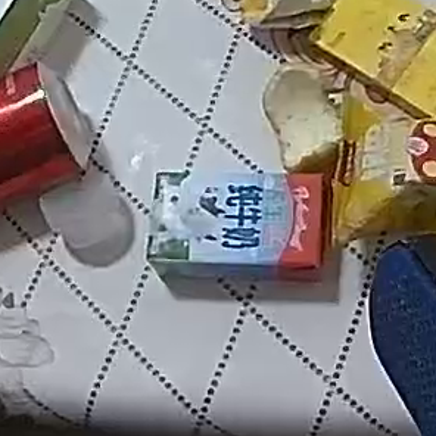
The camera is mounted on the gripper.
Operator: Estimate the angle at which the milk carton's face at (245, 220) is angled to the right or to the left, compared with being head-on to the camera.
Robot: to the left by 5°
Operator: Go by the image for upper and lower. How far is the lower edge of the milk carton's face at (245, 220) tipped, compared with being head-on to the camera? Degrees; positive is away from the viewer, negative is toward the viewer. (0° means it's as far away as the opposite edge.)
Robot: -16
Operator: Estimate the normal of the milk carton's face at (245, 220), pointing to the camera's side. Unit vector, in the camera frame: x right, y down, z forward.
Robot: [-0.12, -0.28, -0.95]
